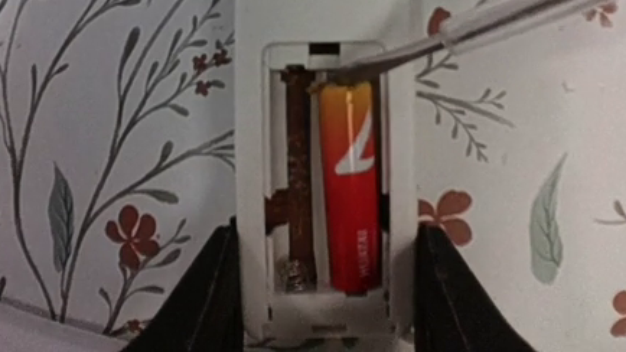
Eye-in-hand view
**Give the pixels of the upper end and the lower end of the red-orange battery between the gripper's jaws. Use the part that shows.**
343,84 and 357,293

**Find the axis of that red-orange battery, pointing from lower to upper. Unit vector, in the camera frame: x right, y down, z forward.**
(-0.07, -0.98, -0.18)

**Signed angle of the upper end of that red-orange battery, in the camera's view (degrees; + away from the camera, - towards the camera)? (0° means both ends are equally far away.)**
-13

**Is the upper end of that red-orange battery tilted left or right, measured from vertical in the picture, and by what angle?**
4° left

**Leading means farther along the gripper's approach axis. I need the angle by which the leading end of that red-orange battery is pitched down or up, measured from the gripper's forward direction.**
55° up

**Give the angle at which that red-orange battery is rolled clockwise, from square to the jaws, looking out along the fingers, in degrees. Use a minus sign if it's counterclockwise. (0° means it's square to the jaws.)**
-4

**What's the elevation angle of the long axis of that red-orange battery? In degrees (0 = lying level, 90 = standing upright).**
5°

